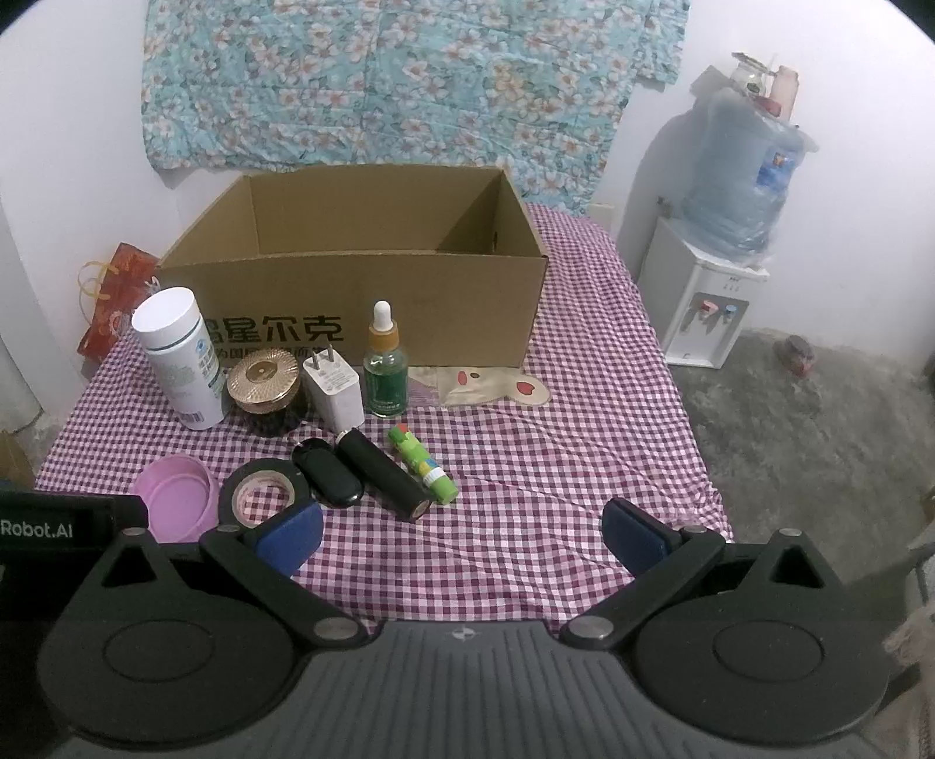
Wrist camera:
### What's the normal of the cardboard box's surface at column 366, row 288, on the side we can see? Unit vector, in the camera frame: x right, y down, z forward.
(0.07, 0.73, -0.68)

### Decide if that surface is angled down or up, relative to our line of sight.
Down

